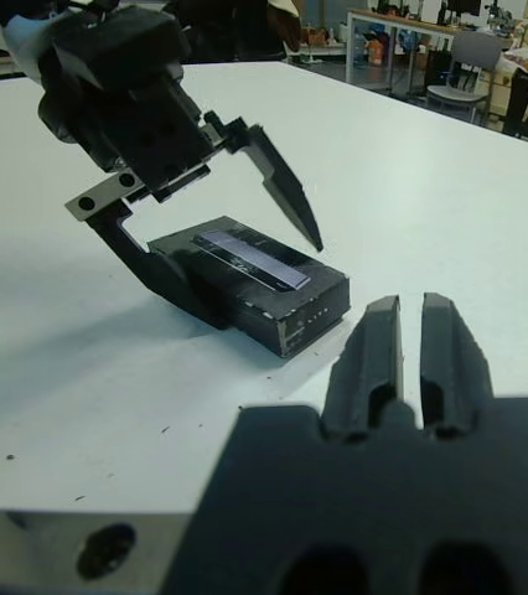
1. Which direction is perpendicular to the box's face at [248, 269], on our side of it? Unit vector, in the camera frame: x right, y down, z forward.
[-0.16, -0.77, -0.62]
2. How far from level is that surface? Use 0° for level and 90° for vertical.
3°
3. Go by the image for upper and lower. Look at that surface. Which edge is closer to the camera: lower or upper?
Lower
